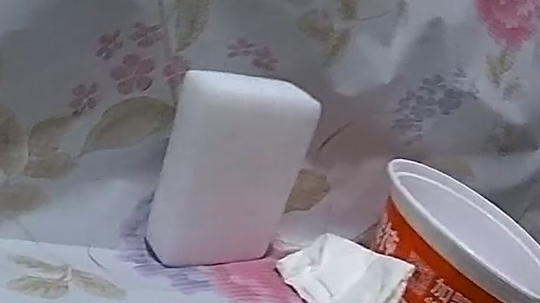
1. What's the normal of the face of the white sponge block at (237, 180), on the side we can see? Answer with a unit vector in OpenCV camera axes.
[0.55, 0.39, -0.74]
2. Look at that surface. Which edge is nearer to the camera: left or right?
The left edge
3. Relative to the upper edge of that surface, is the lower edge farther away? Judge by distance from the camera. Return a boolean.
True
